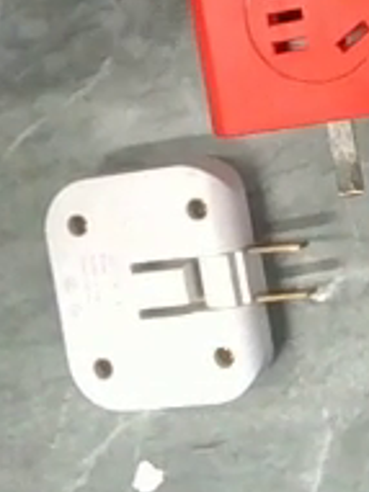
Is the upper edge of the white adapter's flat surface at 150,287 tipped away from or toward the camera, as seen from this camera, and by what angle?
16 deg toward
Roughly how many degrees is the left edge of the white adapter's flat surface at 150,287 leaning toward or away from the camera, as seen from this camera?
24 deg away
